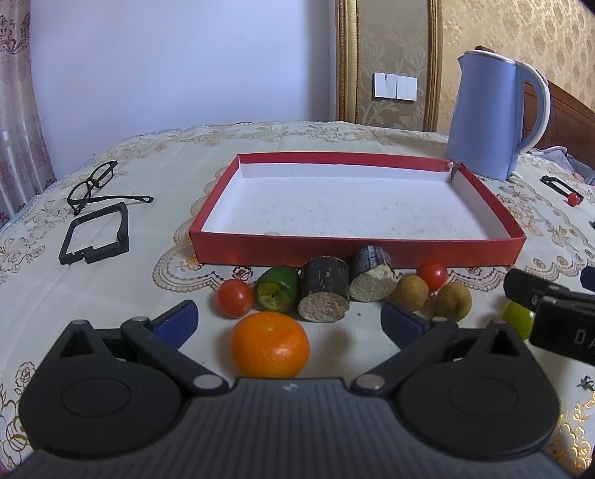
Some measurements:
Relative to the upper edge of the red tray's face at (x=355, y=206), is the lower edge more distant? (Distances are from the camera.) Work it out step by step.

Normal (right, down, forward): x=-0.01, y=-0.79, z=-0.62
Result: Nope.

